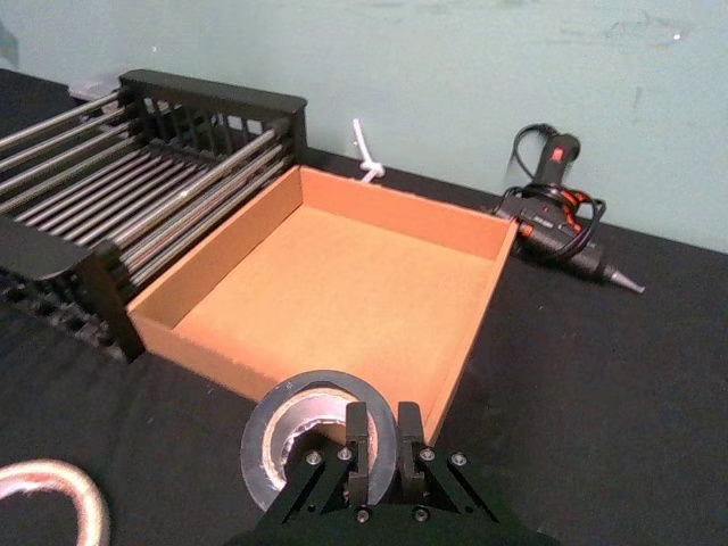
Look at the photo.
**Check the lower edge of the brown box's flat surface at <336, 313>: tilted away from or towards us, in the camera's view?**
Towards

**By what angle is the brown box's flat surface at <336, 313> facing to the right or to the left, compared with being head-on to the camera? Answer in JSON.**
{"direction": "left", "degrees": 4}

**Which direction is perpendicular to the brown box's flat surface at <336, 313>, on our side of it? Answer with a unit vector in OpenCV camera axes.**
(0.00, -0.75, -0.66)

